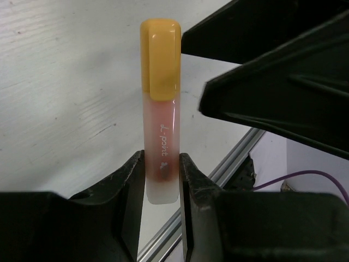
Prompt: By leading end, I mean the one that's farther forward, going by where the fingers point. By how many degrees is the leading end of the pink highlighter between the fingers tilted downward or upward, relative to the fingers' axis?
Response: up by 57 degrees

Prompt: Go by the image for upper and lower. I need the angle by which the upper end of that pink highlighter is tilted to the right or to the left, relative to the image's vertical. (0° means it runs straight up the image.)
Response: left by 2 degrees

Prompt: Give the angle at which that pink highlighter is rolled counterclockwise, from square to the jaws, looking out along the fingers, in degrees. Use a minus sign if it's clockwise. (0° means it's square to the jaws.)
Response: 1

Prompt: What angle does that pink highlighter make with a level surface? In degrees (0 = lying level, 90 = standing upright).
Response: 3 degrees

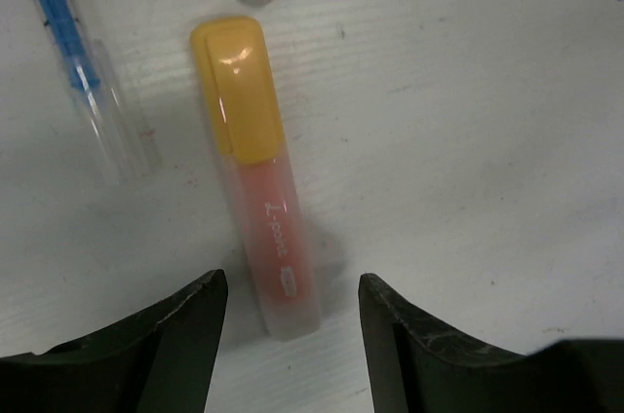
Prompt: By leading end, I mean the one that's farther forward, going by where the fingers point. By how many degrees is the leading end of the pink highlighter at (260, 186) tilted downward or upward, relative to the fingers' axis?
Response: up by 63 degrees

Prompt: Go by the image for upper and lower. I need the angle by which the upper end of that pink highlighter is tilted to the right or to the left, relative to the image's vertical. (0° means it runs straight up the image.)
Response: left by 14 degrees

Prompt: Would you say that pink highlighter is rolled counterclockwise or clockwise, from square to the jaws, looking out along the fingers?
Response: CCW

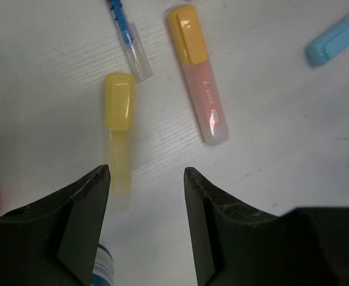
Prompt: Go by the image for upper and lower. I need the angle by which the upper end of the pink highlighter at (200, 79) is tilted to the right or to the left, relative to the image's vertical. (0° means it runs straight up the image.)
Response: left by 16 degrees

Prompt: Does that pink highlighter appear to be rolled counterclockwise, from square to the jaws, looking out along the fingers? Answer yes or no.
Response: yes

